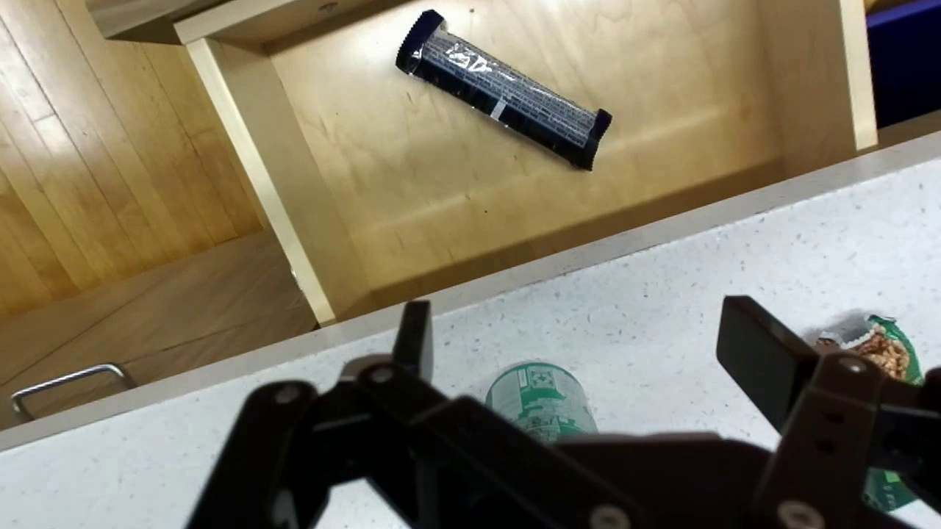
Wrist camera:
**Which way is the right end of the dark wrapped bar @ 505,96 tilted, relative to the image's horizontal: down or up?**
Down

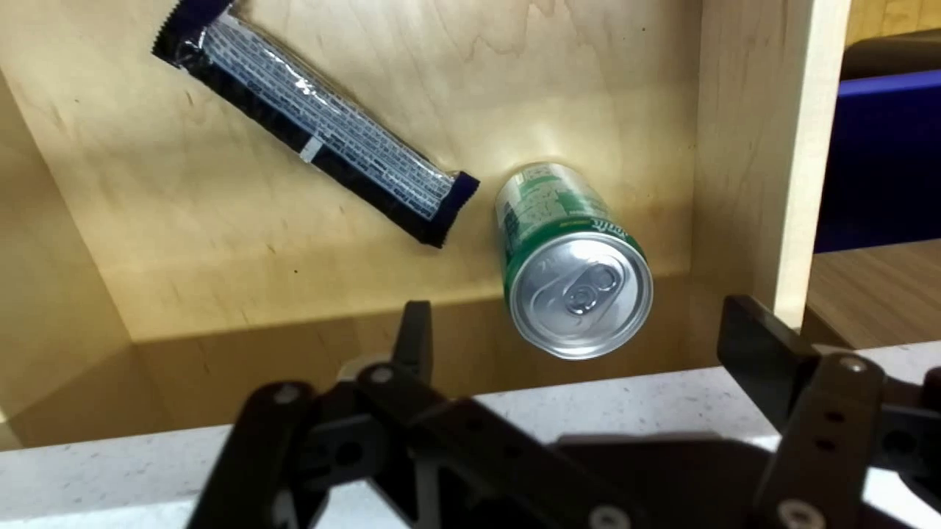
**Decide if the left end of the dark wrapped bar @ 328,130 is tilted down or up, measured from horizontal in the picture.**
Up

